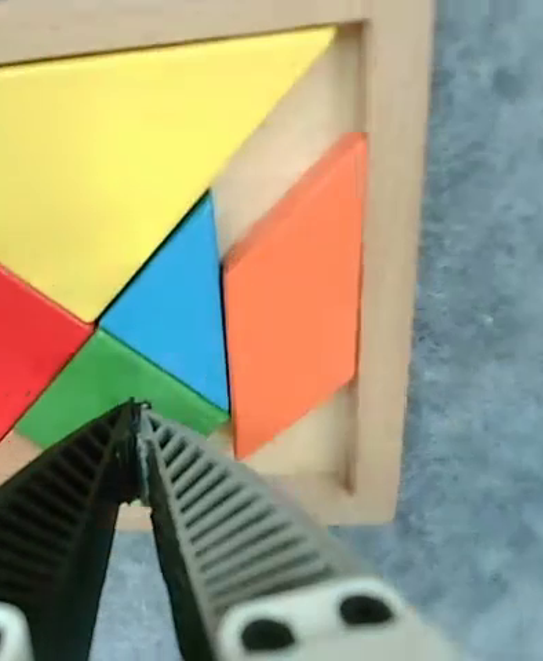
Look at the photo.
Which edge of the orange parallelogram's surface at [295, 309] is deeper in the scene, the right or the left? Right
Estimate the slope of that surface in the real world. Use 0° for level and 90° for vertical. 2 degrees
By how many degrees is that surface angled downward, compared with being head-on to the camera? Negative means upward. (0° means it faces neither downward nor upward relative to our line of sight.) 29
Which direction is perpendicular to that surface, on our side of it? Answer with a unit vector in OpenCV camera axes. (0.12, 0.51, -0.85)
